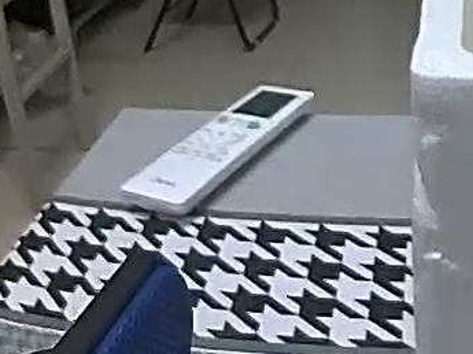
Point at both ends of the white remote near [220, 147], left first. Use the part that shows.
[135, 212] and [306, 83]
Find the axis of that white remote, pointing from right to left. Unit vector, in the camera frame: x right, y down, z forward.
(-0.53, 0.43, -0.73)
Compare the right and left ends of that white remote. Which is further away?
Right
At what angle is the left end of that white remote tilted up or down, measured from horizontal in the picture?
37 degrees down
